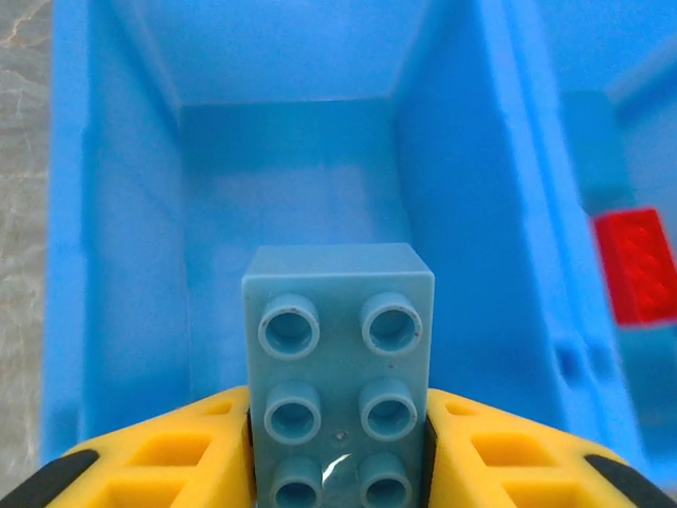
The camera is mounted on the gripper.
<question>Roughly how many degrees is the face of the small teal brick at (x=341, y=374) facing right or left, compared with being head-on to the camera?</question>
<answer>4 deg right</answer>
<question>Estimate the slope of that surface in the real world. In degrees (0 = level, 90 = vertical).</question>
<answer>23 deg</answer>
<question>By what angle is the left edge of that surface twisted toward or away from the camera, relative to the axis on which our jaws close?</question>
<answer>4 deg toward</answer>
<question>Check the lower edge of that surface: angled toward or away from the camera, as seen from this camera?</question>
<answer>away</answer>
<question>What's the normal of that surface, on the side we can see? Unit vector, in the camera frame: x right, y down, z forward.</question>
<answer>(0.06, 0.19, -0.98)</answer>
